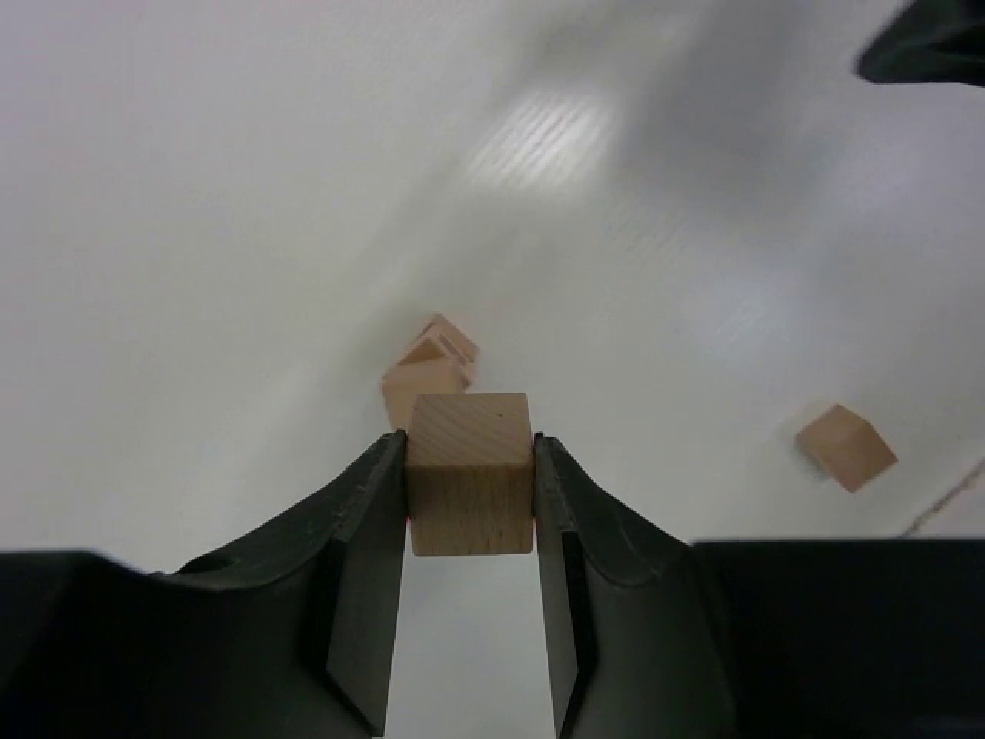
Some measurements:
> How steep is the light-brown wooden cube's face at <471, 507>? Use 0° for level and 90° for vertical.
15°.
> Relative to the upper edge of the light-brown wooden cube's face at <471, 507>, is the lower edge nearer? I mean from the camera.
No.
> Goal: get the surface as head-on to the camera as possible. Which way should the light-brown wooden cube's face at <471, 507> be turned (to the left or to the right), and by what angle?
Turn it 3° right.
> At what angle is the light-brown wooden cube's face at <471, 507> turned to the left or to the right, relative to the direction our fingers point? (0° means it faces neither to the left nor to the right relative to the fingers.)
0°.
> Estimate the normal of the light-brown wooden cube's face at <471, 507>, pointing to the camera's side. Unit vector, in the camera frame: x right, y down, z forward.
x=-0.01, y=0.51, z=-0.86
